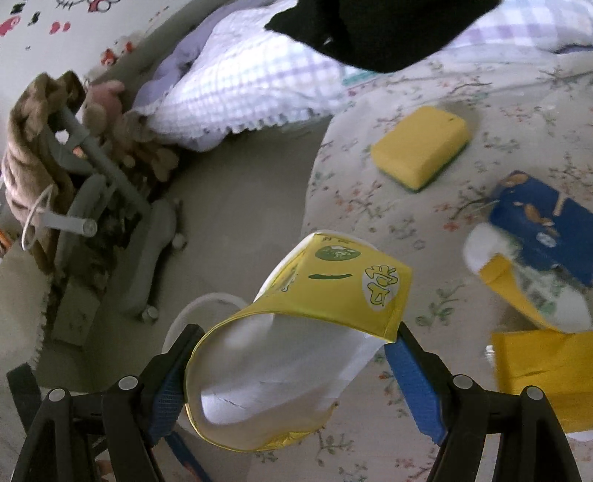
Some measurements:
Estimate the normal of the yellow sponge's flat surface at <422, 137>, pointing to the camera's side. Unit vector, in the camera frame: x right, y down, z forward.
[-0.51, -0.44, -0.74]

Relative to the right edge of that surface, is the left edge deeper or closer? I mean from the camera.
deeper

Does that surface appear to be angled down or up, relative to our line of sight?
up

